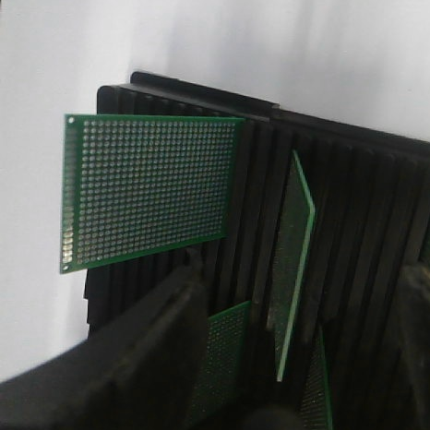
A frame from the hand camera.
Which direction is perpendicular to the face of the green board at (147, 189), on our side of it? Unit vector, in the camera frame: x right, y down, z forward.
x=0.62, y=0.33, z=-0.72
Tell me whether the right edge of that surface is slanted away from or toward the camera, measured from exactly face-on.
Away from the camera
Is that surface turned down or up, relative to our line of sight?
Down
